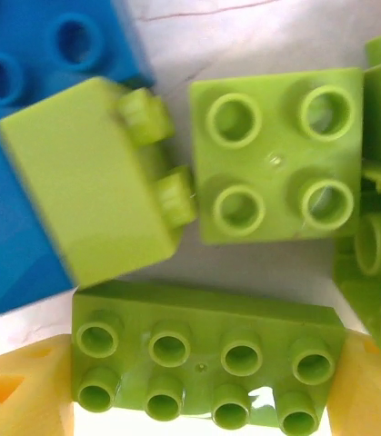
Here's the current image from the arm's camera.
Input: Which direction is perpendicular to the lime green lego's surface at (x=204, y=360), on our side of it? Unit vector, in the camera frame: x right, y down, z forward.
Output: [-0.05, 0.22, -0.97]
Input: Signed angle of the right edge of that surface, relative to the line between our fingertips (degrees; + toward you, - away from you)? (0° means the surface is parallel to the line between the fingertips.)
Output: 2
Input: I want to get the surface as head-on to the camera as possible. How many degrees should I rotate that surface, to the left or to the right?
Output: turn it right by 1 degree
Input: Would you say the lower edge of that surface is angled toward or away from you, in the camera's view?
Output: away
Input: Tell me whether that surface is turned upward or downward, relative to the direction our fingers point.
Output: up
